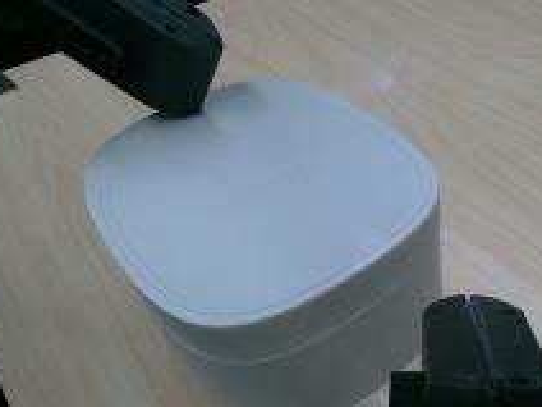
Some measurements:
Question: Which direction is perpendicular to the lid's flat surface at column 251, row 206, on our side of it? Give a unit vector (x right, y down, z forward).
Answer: [-0.23, -0.74, -0.63]

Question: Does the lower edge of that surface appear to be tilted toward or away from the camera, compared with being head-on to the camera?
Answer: Toward.

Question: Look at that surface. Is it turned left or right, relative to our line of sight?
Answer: Left.

